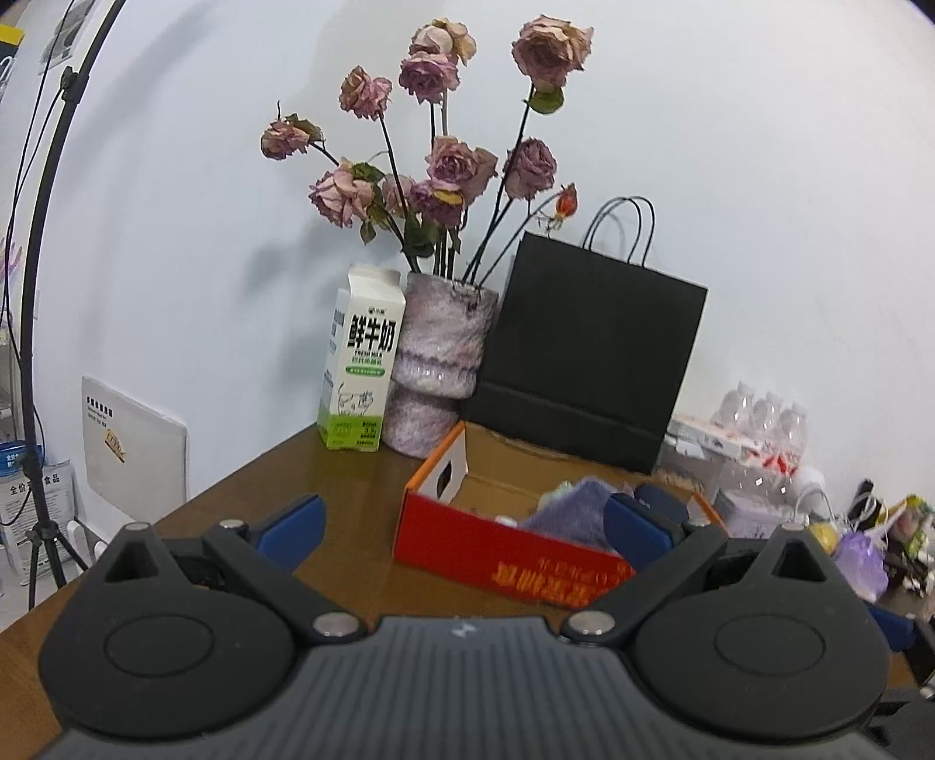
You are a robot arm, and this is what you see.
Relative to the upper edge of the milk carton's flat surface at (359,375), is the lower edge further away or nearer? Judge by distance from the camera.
further away
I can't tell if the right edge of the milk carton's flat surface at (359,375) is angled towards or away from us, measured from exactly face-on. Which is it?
away
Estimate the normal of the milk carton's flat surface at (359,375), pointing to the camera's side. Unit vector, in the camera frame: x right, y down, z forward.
[0.47, 0.28, -0.84]
